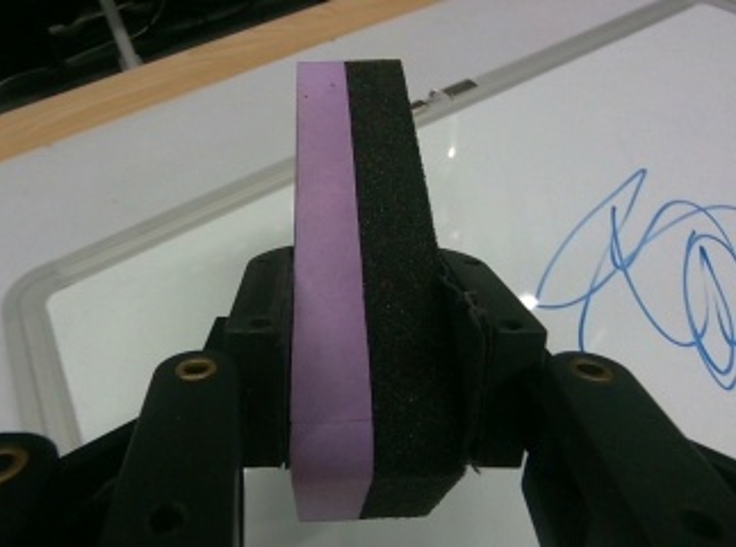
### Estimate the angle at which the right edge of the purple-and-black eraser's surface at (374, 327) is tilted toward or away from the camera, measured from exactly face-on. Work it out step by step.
Normal (right, down, forward): (0.10, -0.53, -0.84)
Result: Away by 7 degrees.

